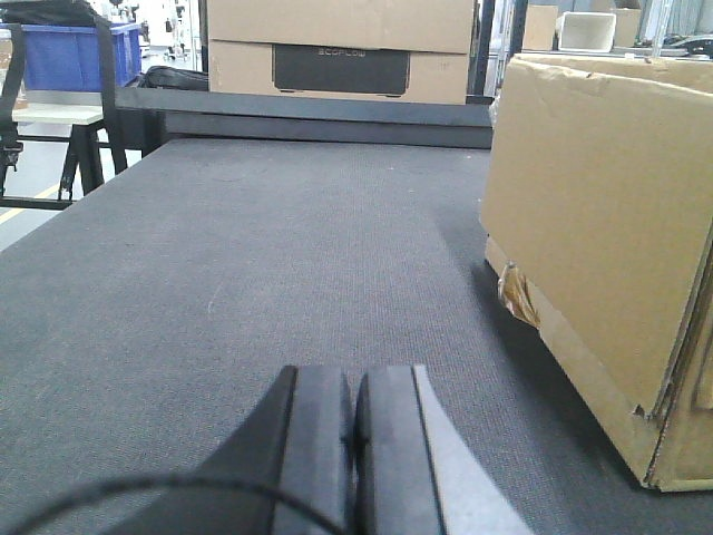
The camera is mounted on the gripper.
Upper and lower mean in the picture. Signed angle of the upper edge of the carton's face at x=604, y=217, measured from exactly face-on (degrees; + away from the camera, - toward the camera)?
3
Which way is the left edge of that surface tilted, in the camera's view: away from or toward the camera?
away from the camera
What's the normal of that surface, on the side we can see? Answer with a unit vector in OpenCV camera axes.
x=-1.00, y=-0.01, z=-0.09
